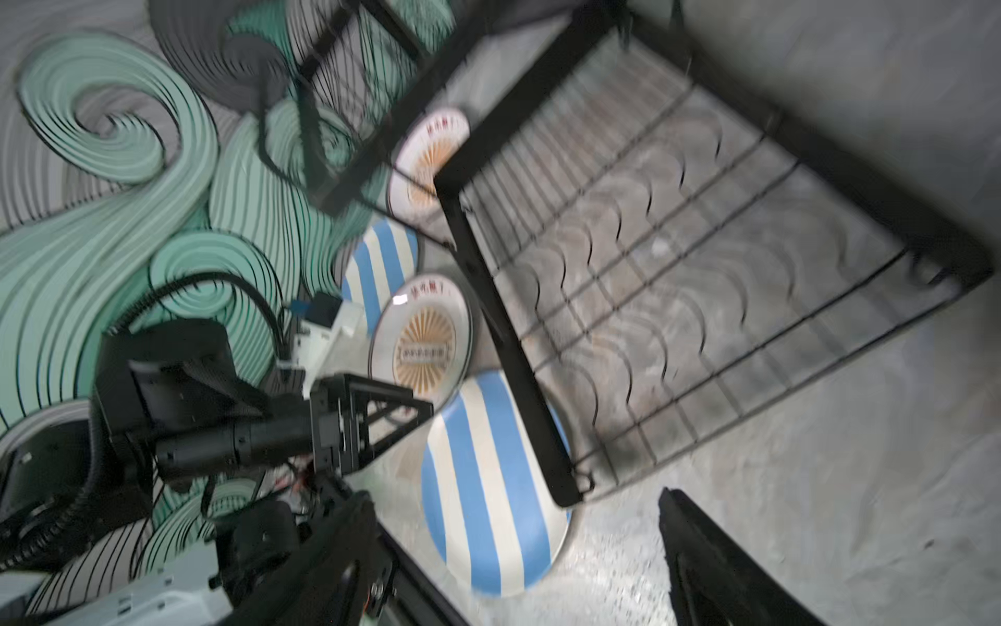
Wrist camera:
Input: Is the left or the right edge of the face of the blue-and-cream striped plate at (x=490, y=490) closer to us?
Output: Right
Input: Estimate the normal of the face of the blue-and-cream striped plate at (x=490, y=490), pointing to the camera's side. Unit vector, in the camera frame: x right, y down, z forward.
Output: (-0.60, -0.25, -0.76)
